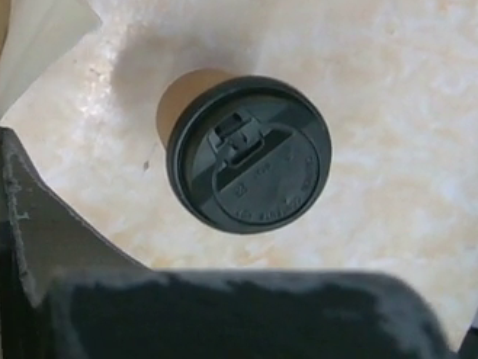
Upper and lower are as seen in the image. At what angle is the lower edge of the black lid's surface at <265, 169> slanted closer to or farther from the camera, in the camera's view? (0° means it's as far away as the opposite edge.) 26° farther from the camera
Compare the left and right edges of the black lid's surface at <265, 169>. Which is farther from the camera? the right edge
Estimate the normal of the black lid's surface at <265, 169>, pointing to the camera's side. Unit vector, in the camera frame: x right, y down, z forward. (0.36, 0.41, -0.84)
